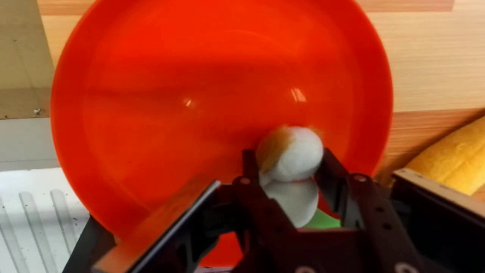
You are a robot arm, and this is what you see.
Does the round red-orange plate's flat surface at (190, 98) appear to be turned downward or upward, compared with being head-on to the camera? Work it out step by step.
Normal (right, down, forward): (0.10, 0.40, -0.91)
Result: down
